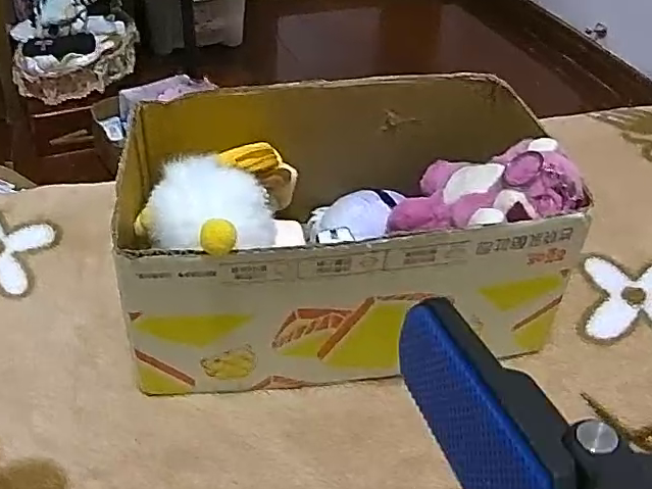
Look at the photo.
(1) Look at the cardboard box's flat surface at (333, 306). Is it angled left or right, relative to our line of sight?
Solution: right
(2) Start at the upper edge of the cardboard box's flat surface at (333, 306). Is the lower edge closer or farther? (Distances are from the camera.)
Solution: farther
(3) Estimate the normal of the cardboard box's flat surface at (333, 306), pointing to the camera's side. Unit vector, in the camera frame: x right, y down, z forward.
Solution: (0.18, 0.67, -0.72)
